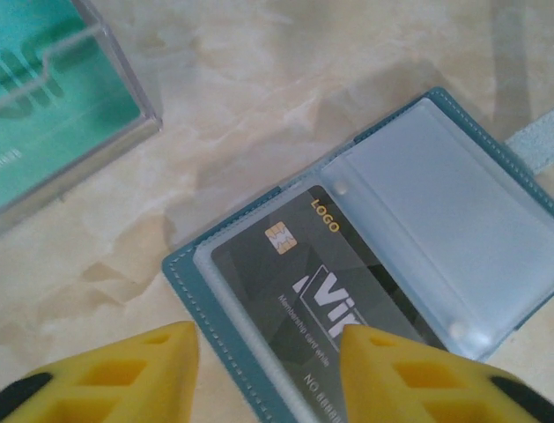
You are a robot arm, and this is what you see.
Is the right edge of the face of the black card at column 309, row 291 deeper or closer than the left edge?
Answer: deeper
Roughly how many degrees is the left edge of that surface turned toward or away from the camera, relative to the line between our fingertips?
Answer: toward by 6°
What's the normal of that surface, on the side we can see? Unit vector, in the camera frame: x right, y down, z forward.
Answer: x=0.13, y=-0.35, z=-0.93
